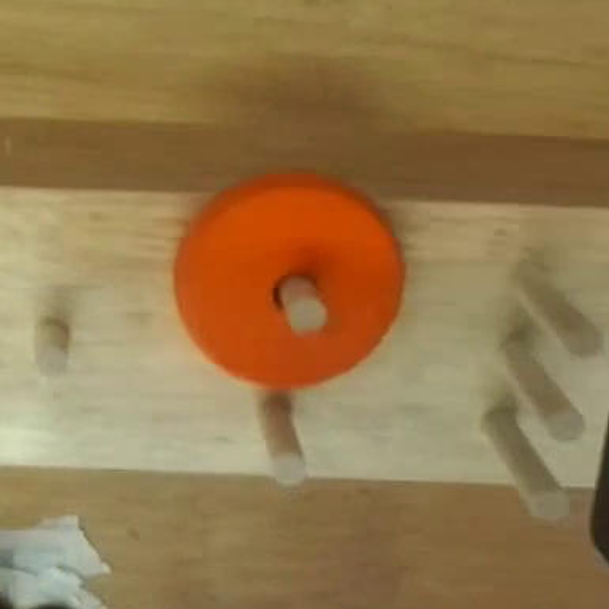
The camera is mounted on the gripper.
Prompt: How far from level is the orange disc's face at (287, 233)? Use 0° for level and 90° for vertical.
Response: 6 degrees.

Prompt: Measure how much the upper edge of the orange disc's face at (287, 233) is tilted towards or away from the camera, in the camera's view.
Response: 24 degrees towards the camera.

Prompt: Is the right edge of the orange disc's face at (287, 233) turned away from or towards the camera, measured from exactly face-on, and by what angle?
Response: 4 degrees away from the camera.

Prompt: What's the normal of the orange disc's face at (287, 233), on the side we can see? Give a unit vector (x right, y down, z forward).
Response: x=0.08, y=0.46, z=-0.88

